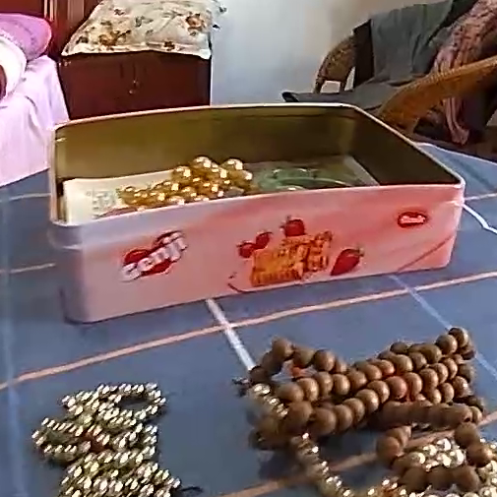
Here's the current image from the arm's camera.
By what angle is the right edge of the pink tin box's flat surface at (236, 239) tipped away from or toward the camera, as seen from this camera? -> Away from the camera by 18°
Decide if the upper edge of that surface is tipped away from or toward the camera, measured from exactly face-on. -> Toward the camera
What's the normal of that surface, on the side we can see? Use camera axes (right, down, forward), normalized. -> (0.30, 0.43, -0.85)
